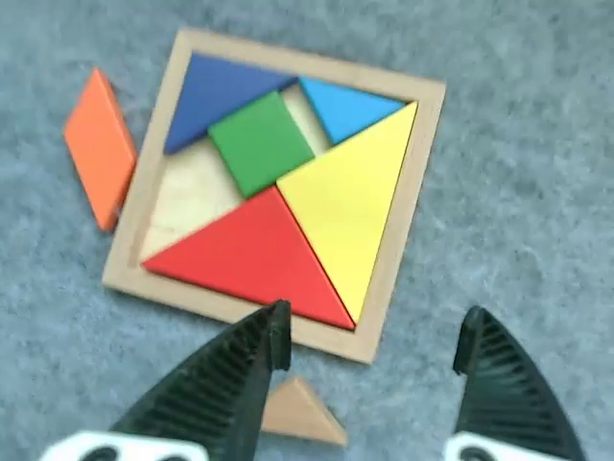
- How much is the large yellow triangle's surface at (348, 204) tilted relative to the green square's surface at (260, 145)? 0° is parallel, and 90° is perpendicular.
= 2 degrees
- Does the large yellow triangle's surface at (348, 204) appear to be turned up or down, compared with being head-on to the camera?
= up
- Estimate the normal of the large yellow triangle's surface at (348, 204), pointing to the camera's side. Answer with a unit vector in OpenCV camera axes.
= [-0.09, -0.08, -0.99]
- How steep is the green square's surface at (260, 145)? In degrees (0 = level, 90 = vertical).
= 1 degree
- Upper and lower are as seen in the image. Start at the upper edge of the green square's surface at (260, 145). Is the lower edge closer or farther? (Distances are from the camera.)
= closer
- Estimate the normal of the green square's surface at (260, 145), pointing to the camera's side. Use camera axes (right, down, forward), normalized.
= [-0.11, -0.10, -0.99]
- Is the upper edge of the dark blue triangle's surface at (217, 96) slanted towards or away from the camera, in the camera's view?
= away
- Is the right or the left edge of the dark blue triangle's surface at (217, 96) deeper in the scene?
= left
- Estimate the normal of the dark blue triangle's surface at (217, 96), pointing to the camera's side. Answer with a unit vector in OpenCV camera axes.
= [-0.11, -0.09, -0.99]
